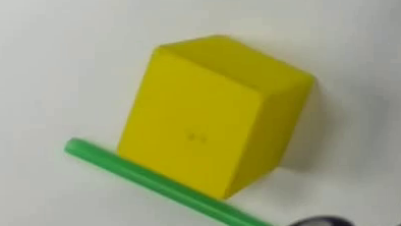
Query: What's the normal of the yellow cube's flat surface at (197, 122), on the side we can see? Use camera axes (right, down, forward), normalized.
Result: (-0.45, 0.23, -0.86)
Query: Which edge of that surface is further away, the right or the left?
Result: Left.
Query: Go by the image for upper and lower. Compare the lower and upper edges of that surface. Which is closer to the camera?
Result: Upper.
